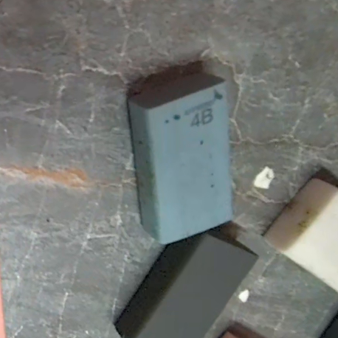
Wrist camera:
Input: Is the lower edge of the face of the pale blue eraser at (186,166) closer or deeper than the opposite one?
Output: Deeper
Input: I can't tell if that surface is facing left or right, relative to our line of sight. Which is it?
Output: Right
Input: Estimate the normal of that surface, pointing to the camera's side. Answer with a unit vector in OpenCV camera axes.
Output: [0.59, 0.41, -0.69]
